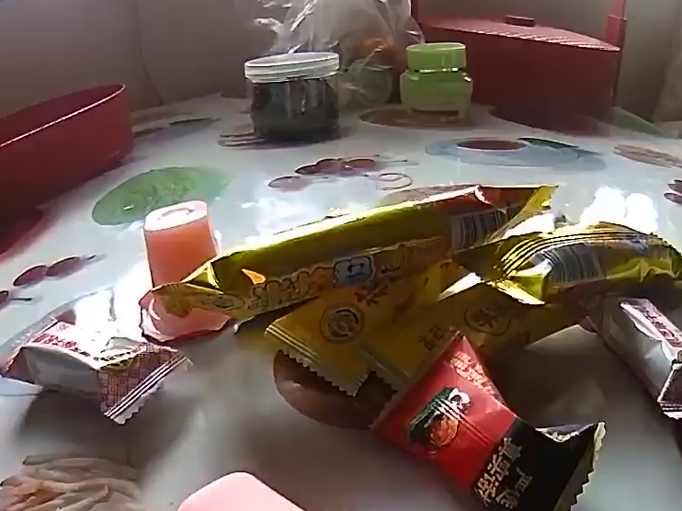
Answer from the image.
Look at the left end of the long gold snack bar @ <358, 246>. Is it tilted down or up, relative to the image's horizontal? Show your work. Ends: left <166, 316>; right <556, 197>
Result: Down.
